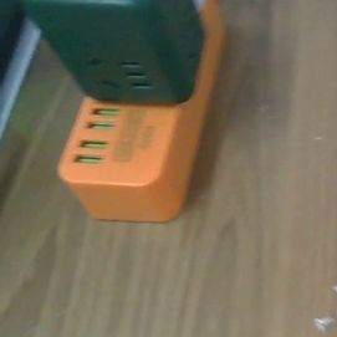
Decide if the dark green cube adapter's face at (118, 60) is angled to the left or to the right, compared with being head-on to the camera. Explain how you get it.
Normal (right, down, forward): x=-0.18, y=0.79, z=-0.58
Result: left
